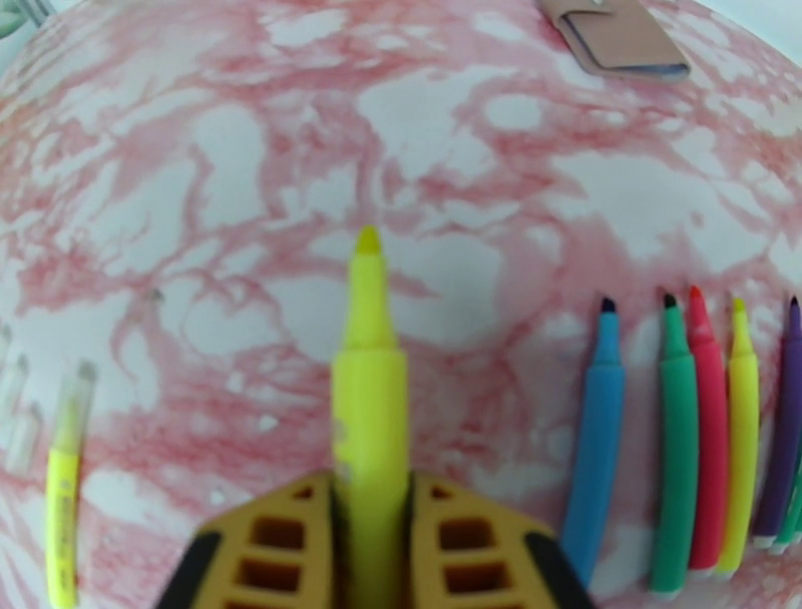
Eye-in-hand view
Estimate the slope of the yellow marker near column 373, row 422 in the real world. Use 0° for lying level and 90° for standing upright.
4°
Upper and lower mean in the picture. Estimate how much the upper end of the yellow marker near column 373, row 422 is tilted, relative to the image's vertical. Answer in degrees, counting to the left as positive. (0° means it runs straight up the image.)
1
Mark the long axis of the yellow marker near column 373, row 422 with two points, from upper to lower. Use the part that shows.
column 371, row 226 and column 375, row 608
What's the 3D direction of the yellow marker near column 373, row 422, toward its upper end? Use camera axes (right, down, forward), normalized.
[-0.02, -0.98, 0.22]
